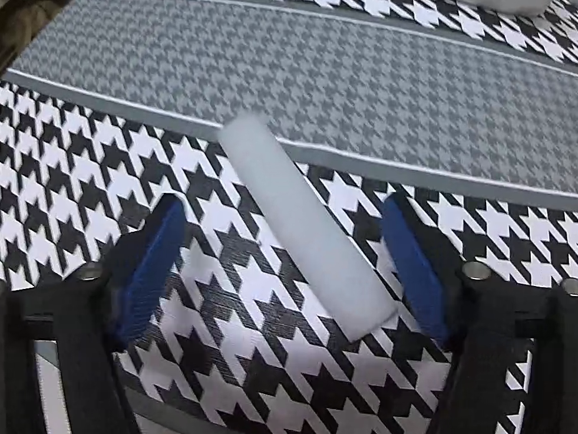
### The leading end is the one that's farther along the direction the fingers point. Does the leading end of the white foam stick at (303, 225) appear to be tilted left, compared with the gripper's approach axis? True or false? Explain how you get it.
Ends: upper (233, 118); lower (375, 328)
Axis, lower to upper (right, down, forward): (-0.51, -0.79, 0.35)
Fingers: (-0.03, -0.55, 0.84)
Result: true

